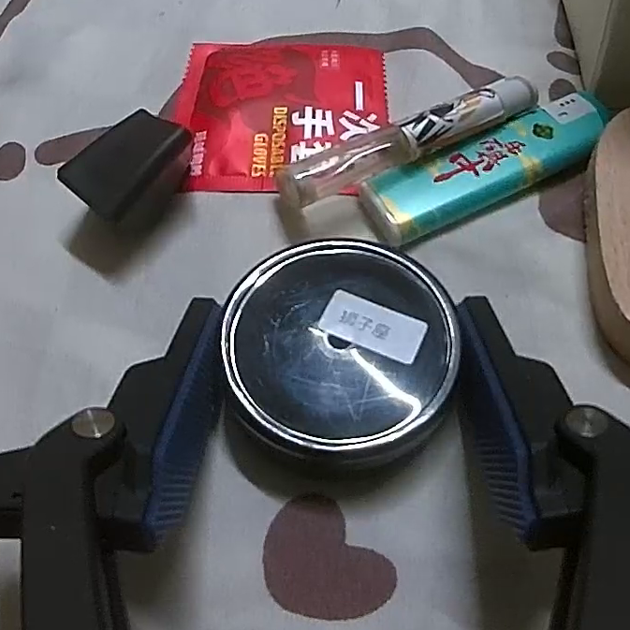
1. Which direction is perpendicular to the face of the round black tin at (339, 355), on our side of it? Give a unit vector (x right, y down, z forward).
[-0.05, -0.40, -0.91]
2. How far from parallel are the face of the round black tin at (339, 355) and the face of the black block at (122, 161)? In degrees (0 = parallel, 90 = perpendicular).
3°
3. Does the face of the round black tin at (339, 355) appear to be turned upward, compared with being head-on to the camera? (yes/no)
yes
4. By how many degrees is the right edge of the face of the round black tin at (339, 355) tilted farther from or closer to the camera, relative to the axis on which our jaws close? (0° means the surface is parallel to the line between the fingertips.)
2° closer to the camera
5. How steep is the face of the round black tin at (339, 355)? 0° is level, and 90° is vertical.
4°
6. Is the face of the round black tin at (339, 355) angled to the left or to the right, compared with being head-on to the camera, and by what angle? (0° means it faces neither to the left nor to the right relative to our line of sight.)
1° to the left
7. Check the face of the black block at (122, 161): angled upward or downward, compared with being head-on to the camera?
upward
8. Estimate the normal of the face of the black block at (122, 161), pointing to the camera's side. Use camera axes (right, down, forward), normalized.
[0.00, -0.42, -0.91]
